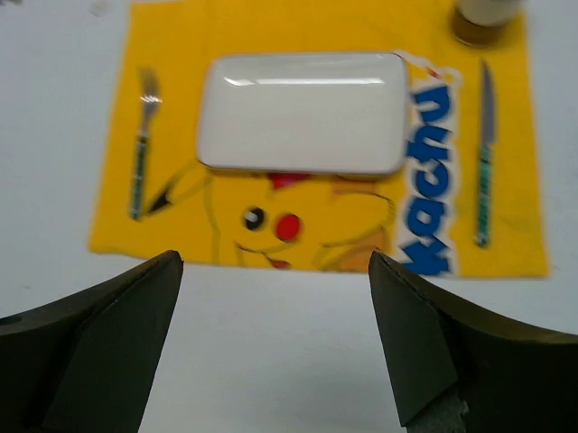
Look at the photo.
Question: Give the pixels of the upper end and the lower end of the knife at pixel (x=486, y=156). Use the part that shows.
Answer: (x=490, y=58) and (x=481, y=246)

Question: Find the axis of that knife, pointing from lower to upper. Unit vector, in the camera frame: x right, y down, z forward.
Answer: [0.14, -0.97, 0.17]

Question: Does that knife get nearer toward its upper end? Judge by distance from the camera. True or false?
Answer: False.

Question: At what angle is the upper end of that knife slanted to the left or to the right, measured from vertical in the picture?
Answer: Right by 3 deg.

